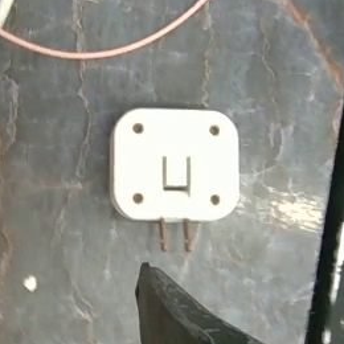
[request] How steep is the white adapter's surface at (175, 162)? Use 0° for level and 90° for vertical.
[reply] 2°.
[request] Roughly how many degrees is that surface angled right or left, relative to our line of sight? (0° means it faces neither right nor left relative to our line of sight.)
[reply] 15° right.
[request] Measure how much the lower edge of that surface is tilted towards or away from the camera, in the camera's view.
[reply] 7° towards the camera.
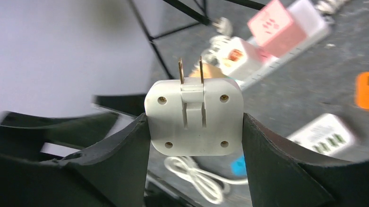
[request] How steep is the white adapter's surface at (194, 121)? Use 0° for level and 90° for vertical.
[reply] 58°.
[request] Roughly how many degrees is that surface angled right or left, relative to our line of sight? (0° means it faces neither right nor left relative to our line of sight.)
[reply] 3° left.
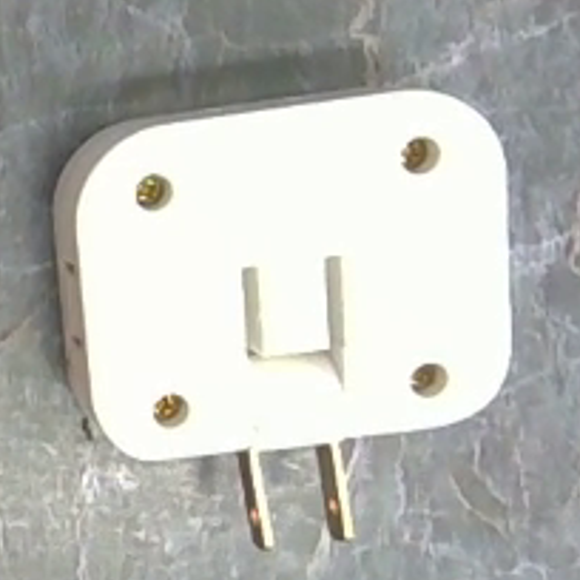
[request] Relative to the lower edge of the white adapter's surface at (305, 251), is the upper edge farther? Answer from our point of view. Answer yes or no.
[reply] No.
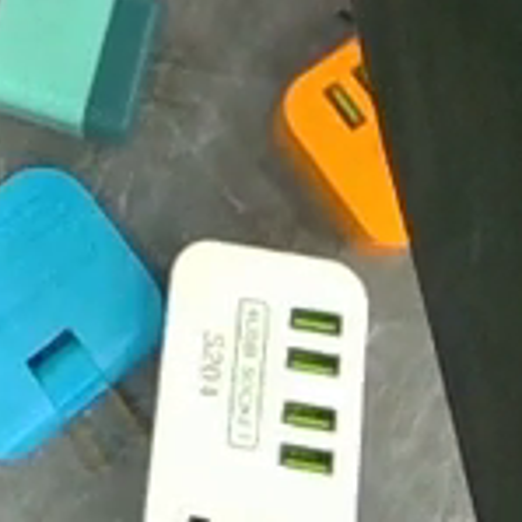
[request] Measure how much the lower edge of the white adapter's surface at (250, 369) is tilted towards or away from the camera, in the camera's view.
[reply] 2° towards the camera.
